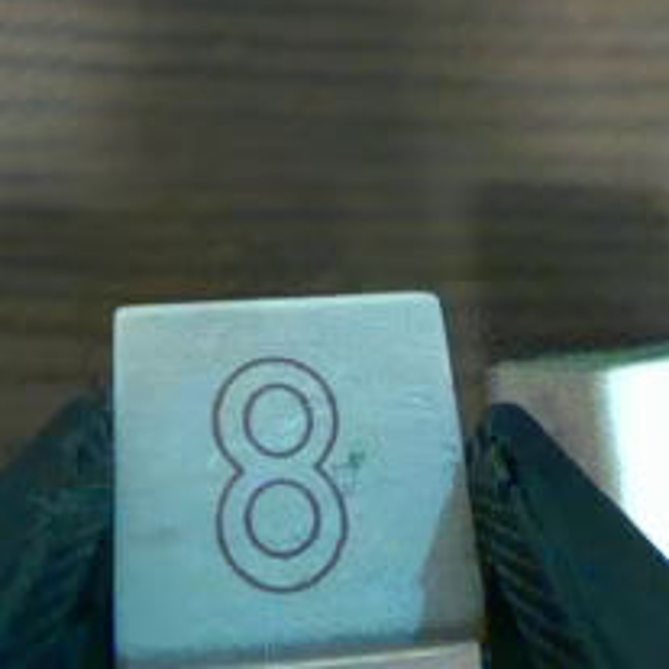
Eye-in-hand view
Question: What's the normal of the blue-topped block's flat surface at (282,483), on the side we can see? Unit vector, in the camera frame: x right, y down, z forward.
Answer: x=0.15, y=-0.26, z=-0.96

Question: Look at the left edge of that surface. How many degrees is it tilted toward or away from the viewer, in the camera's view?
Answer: 6 degrees toward

